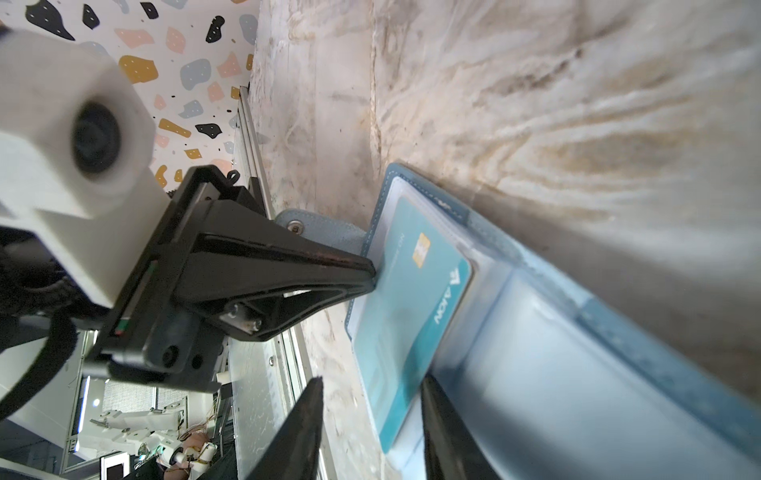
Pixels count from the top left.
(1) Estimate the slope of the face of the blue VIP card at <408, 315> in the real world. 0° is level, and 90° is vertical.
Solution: 12 deg
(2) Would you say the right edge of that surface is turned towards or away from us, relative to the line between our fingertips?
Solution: towards us
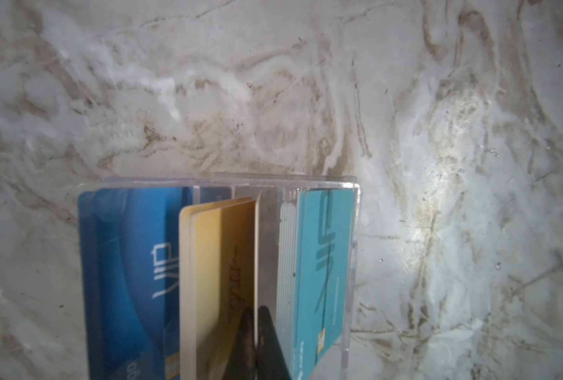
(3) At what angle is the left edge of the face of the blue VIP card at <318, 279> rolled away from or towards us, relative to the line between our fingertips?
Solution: 46 deg towards us
